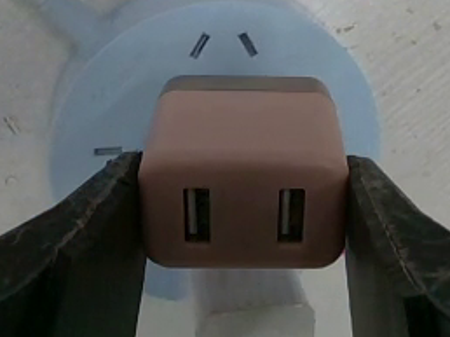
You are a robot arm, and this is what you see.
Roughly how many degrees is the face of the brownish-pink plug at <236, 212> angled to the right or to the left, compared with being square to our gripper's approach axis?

1° to the right.

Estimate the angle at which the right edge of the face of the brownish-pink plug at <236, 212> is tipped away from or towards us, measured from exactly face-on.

3° towards us.

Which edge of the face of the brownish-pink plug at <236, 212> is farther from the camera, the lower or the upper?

The lower edge.

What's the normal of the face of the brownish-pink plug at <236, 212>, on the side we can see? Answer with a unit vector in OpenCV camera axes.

x=-0.05, y=0.44, z=-0.90

